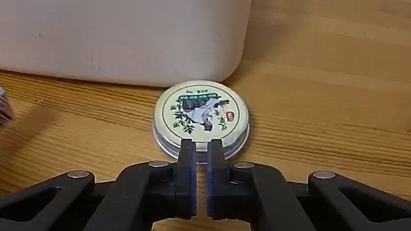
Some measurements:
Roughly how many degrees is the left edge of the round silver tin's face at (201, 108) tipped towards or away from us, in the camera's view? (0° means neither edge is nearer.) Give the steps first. Normal (right, down, forward): x=0.00, y=-0.83, z=-0.56
Result: 0°
